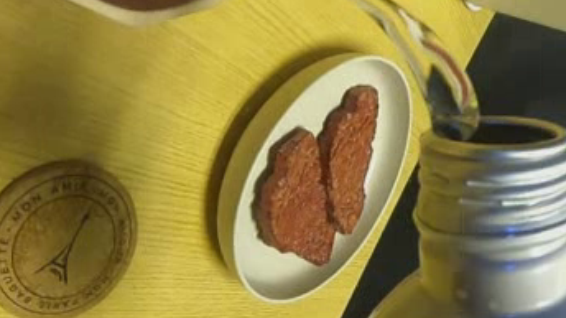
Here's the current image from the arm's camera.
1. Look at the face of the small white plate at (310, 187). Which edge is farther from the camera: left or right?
Right
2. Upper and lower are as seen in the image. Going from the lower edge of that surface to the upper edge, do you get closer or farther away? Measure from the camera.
Closer
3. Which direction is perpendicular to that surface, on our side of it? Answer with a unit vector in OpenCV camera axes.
(0.76, 0.27, -0.60)
